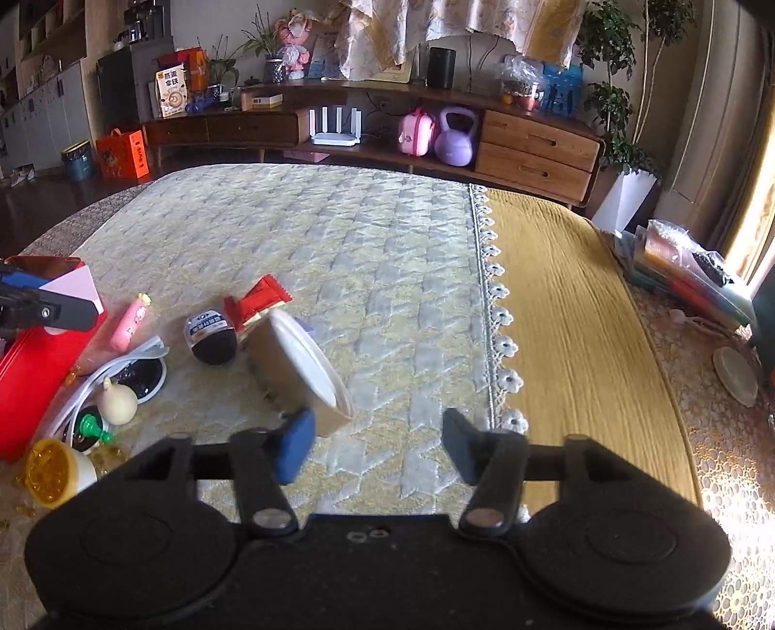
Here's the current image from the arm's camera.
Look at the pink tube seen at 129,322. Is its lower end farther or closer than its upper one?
closer

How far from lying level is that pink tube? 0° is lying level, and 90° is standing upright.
3 deg

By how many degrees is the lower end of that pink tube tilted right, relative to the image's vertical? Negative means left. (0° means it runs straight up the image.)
-29

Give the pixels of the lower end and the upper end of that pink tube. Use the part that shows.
114,351 and 146,294

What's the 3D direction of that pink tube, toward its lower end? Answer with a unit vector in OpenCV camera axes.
x=-0.03, y=0.72, z=-0.69

